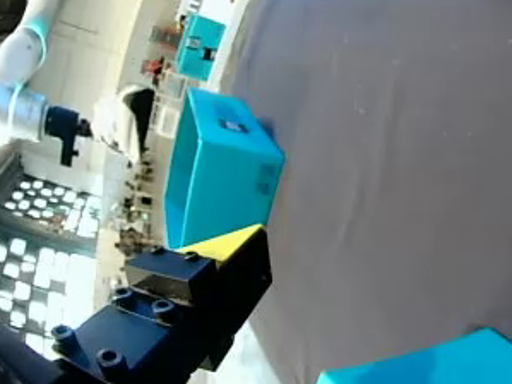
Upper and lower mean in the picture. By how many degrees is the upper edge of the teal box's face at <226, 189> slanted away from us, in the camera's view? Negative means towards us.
-26
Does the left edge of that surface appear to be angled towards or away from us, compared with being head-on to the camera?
towards
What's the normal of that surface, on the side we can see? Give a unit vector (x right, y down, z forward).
(0.27, 0.43, -0.86)
